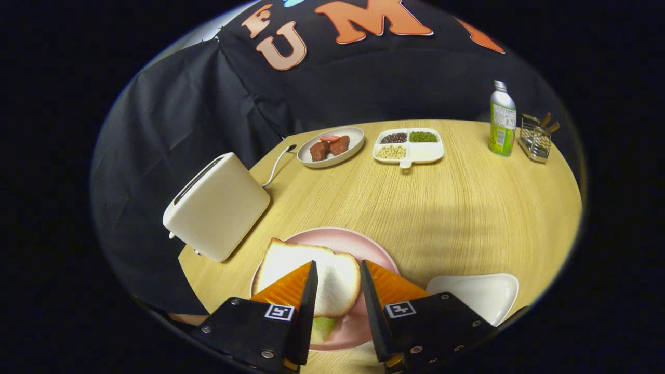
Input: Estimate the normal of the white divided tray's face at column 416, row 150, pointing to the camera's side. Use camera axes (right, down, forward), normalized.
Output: x=-0.40, y=-0.66, z=-0.64
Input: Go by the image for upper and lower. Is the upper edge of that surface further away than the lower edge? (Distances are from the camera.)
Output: yep
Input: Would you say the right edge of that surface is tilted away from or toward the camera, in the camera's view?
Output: toward
